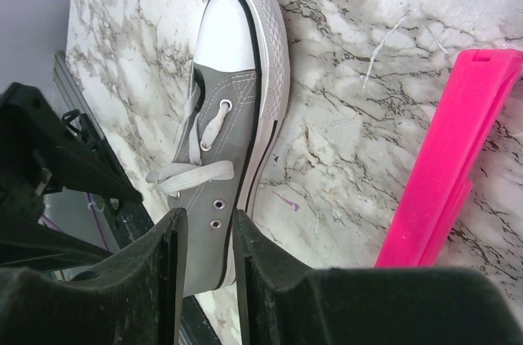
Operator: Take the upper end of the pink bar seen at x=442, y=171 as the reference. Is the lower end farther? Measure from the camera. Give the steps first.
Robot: Ends: lower x=399, y=277; upper x=493, y=48
Axis, upper to lower (right, down, forward): [-0.18, 0.93, 0.32]
Result: yes
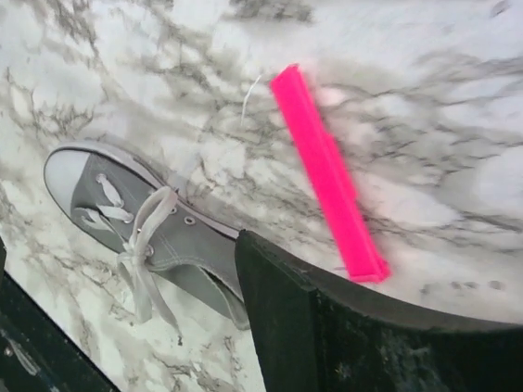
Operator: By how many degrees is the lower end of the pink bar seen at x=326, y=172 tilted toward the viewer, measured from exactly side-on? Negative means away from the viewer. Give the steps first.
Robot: Ends: lower x=373, y=283; upper x=282, y=69
Axis, upper to lower (right, down, forward): [0.35, 0.94, -0.07]
Result: 4
